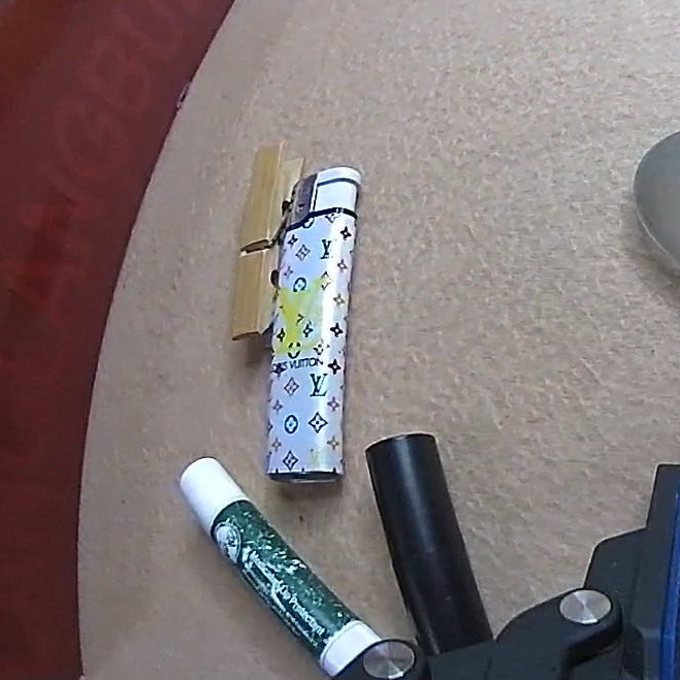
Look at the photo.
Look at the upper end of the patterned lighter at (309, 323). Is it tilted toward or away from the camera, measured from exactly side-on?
away
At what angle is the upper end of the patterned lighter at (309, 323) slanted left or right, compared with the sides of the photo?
5 degrees right
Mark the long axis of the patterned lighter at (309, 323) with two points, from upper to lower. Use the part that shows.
(329, 165) and (304, 482)
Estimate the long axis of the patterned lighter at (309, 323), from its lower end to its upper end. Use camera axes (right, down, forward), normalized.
[0.06, -0.95, 0.29]
